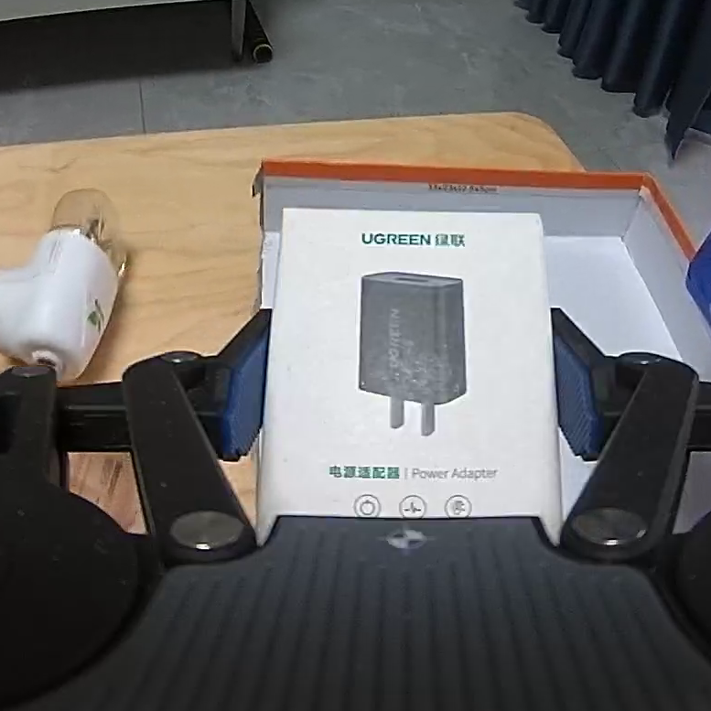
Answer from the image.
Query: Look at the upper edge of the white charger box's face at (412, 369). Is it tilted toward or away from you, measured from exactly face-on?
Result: Away
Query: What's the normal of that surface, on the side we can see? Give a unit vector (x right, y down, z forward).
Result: x=-0.06, y=-0.34, z=-0.94
